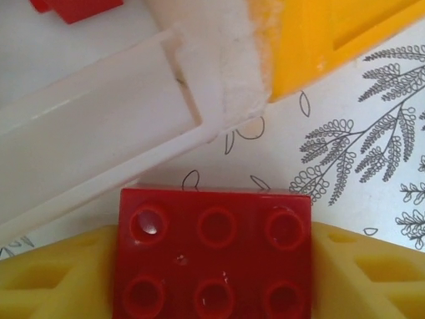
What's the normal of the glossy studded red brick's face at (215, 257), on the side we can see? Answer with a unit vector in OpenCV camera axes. (0.06, -0.04, -1.00)
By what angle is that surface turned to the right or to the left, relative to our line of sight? 4 deg right
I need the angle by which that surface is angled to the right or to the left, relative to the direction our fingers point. 4 deg right
